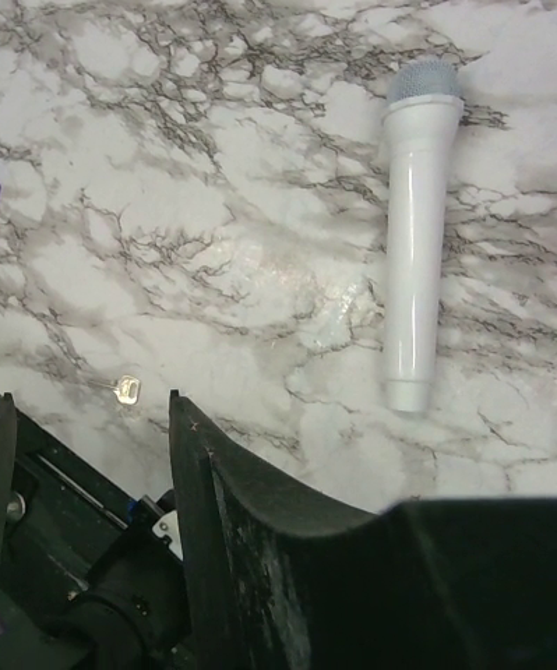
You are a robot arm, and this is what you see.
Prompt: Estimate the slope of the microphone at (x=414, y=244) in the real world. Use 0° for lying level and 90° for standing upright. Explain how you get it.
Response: Ends: upper (x=420, y=61); lower (x=407, y=412)
Axis, lower to upper (right, down, forward): [0.04, -1.00, 0.03]
Up: [-0.22, -0.10, -0.97]
Result: 4°

